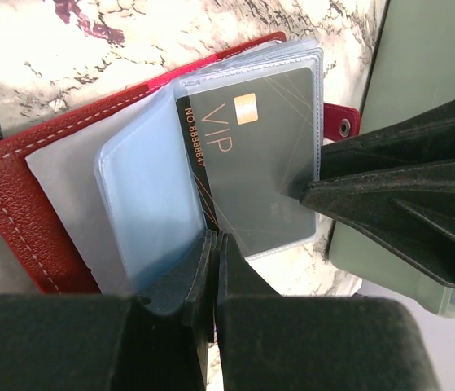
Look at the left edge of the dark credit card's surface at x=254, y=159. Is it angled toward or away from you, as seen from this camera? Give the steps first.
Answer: Normal (right, down, forward): (0.28, 0.48, -0.83)
Result: Toward me.
